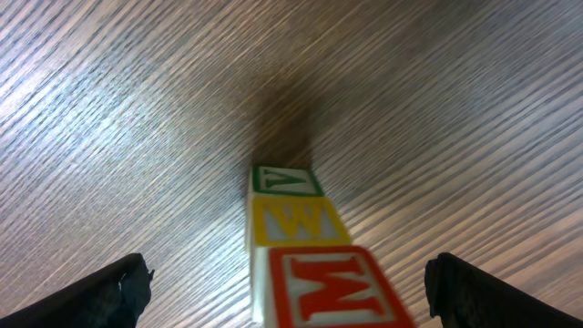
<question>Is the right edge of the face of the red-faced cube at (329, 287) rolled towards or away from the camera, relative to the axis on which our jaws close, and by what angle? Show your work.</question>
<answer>Normal (right, down, forward): x=0.05, y=-0.92, z=-0.38
Line between the fingertips: x=1.00, y=0.01, z=0.00
Result: Away from the camera by 3 deg.</answer>
